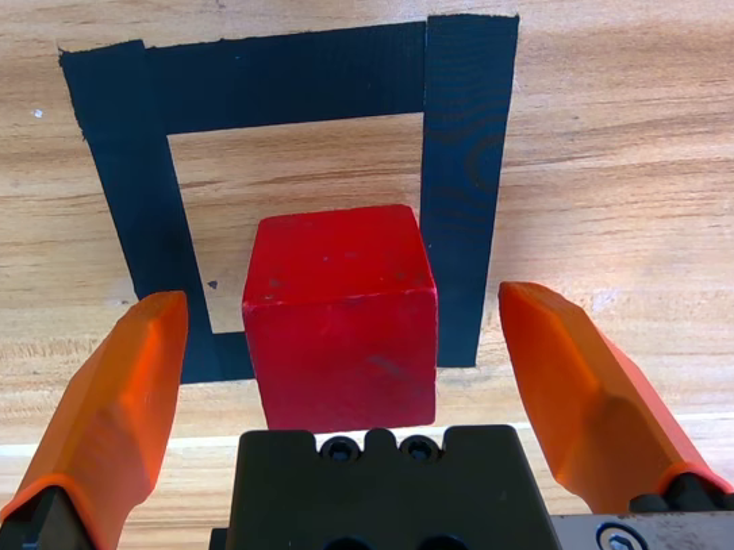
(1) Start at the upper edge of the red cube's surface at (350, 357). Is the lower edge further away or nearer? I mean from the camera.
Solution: Further away
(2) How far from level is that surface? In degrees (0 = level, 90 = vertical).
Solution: 4°
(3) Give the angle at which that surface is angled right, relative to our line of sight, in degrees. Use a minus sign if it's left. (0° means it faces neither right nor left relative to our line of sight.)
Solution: 7
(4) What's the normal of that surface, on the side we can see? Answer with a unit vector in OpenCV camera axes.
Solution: [0.12, 0.49, -0.86]
